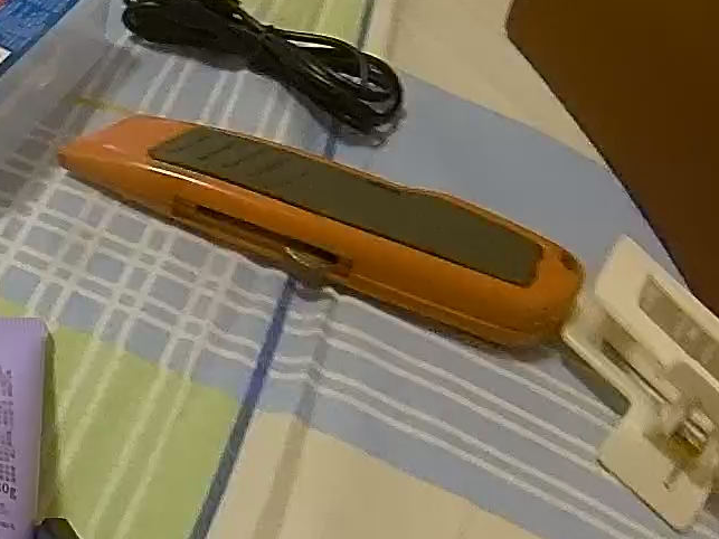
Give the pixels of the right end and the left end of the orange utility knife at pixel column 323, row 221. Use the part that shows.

column 572, row 318 and column 65, row 139

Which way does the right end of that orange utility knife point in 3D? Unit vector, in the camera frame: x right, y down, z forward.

[0.94, 0.33, 0.05]

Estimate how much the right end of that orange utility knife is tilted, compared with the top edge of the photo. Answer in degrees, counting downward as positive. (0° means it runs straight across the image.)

19

